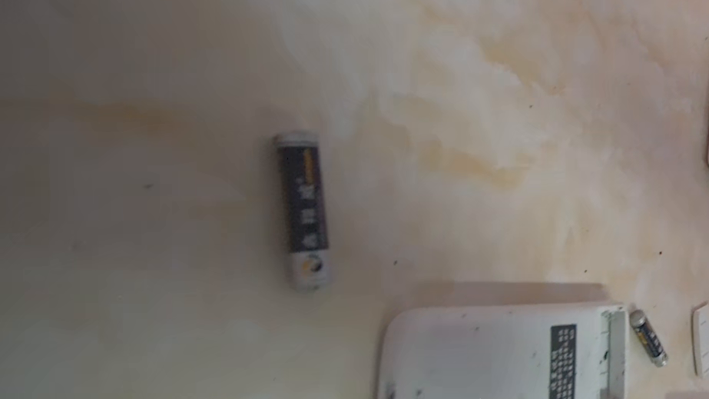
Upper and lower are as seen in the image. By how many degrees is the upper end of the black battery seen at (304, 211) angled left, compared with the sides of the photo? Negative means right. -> 5
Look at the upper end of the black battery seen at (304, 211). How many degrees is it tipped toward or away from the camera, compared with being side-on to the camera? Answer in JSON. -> {"direction": "away", "degrees": 2}
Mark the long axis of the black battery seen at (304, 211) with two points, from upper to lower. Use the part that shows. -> (297, 131) and (311, 289)
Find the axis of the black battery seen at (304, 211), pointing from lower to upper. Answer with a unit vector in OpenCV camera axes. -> [-0.07, -1.00, 0.05]
